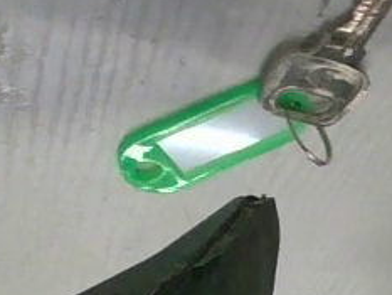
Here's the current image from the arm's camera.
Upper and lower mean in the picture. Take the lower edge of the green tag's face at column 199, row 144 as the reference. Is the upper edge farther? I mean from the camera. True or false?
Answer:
False
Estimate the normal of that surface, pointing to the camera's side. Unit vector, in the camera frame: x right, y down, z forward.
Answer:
x=0.14, y=0.76, z=-0.63
